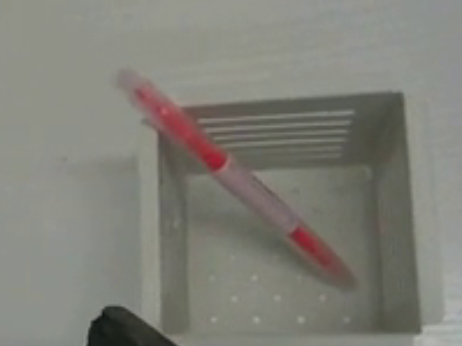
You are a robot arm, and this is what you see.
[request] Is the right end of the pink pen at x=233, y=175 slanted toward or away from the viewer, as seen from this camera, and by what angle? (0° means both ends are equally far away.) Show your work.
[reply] Ends: right x=354, y=283; left x=119, y=75
Axis, left to right (right, down, forward): (0.49, 0.45, 0.74)
Result: away by 50°
